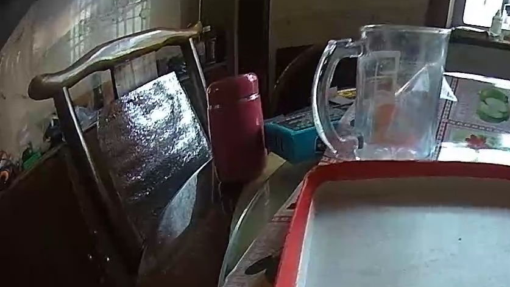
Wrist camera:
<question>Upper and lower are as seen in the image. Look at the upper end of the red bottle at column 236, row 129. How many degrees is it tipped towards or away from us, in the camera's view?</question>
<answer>Towards by 8°.</answer>
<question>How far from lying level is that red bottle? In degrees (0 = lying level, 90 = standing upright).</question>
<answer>83°.</answer>
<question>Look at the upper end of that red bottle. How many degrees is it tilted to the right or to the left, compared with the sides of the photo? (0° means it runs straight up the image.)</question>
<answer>Left by 5°.</answer>
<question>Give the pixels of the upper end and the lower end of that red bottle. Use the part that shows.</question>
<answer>column 233, row 76 and column 242, row 182</answer>
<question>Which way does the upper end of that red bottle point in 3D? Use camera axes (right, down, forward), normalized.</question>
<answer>[-0.16, -0.97, -0.18]</answer>
